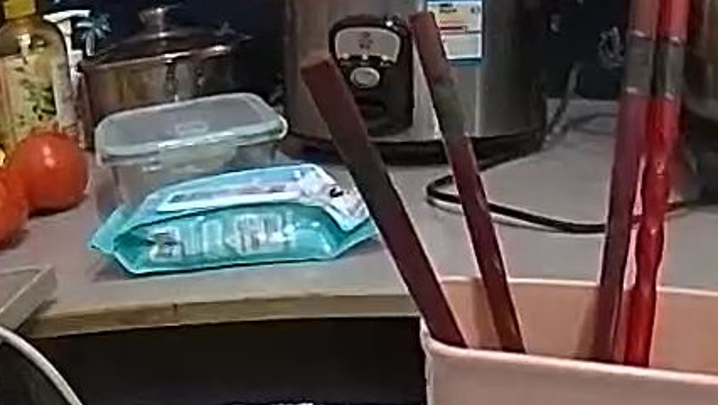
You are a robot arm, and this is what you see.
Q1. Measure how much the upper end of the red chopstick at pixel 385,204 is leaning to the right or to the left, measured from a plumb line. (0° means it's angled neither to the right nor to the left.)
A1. To the left by 21°

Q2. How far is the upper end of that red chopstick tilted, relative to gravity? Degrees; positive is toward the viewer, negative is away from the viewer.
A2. 12

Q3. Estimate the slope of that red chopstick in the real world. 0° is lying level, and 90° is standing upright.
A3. 66°

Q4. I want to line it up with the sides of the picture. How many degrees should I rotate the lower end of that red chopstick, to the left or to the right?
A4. Turn it to the left by 26°

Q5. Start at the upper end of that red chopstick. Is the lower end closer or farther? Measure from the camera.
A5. Farther

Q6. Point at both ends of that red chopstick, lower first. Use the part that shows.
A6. 455,352 and 313,59

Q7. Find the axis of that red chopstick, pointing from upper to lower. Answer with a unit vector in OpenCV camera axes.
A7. (0.39, 0.81, 0.44)

